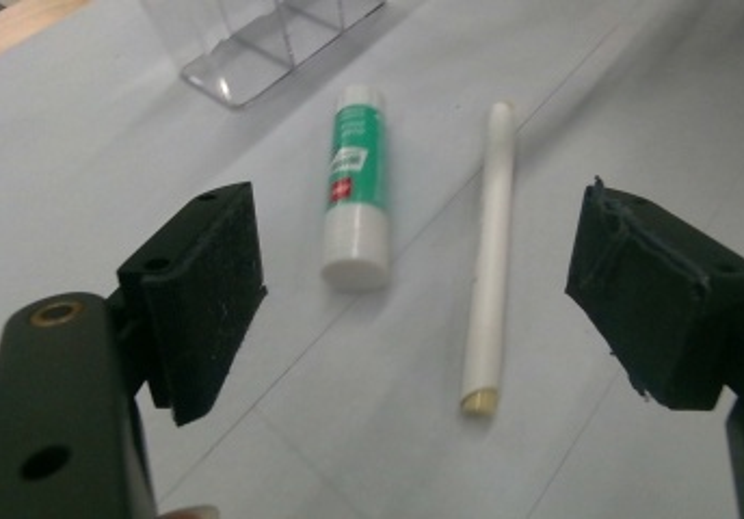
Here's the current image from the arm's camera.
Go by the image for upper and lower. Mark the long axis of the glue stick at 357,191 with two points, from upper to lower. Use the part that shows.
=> 360,85 and 355,291
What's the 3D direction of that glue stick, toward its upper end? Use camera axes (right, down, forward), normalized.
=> (0.00, -0.87, 0.50)
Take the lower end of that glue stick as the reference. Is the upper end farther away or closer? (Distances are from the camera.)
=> farther away
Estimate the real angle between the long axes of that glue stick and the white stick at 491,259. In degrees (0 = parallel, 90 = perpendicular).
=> 11 deg
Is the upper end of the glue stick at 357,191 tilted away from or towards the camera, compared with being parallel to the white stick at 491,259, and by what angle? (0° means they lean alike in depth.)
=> away from the camera by 1 deg
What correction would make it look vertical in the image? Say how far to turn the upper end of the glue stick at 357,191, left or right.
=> turn it left by 1 deg
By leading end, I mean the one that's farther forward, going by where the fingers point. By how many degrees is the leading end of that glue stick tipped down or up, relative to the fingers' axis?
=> up by 43 deg
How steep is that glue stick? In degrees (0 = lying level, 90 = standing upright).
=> 2 deg
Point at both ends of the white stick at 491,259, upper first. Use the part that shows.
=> 502,102 and 479,415
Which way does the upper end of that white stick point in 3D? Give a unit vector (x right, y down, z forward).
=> (0.19, -0.85, 0.50)
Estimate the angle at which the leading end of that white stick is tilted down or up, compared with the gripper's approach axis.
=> up by 42 deg
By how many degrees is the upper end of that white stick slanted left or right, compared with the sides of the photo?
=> right by 4 deg
